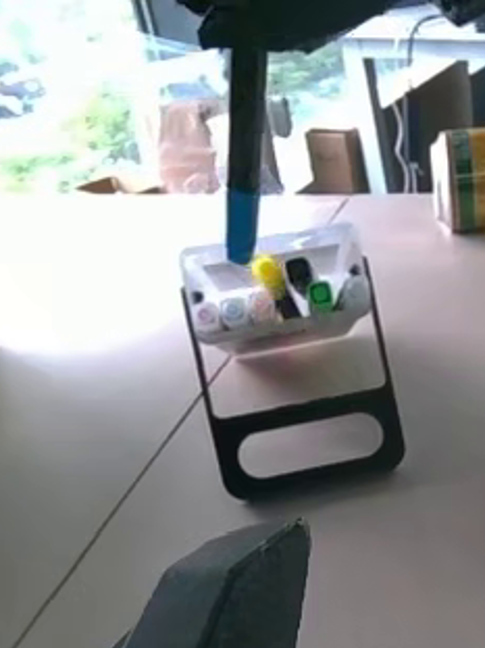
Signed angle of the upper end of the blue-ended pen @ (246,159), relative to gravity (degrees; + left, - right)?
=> -15
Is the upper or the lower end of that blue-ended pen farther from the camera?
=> The lower end
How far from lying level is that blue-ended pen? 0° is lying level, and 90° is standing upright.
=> 73°
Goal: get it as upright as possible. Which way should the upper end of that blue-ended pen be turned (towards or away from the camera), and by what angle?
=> Turn it towards the camera by 7°
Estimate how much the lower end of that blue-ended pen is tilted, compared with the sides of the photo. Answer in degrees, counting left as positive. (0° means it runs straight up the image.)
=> 3
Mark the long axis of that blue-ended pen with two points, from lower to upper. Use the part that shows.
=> (240,262) and (251,48)
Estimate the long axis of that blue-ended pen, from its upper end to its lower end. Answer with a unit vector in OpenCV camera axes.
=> (-0.07, 0.95, 0.32)
